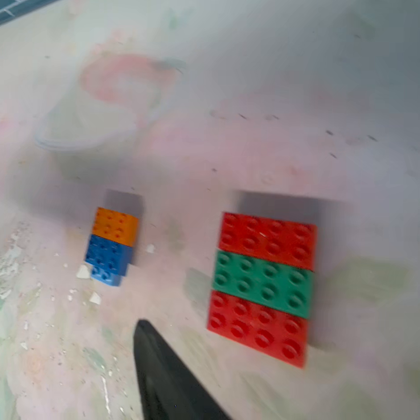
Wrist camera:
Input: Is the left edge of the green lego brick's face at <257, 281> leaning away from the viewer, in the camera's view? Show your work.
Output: Normal (right, down, forward): (-0.28, -0.25, -0.93)
Result: yes
